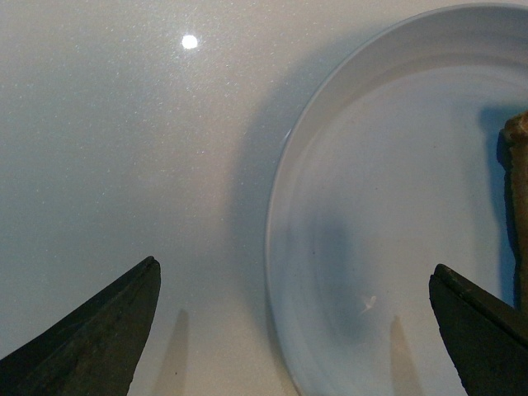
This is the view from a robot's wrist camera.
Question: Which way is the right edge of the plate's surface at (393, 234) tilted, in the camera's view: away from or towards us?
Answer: away

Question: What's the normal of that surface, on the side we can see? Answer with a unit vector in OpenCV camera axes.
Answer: [0.12, -0.11, -0.99]

